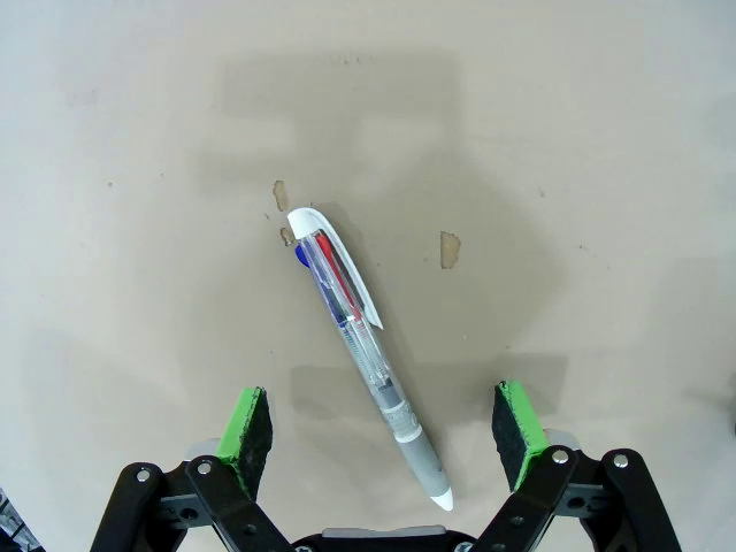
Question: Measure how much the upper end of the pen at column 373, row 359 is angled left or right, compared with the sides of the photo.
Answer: 25 deg left.

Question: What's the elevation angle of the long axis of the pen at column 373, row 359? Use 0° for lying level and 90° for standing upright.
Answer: 2 deg.

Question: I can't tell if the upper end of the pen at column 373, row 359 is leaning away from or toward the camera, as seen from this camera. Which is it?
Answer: Toward.

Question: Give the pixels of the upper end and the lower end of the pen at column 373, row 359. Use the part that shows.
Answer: column 302, row 206 and column 446, row 511

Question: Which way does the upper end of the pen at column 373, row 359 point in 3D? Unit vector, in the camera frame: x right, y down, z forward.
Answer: [-0.39, -0.89, -0.22]

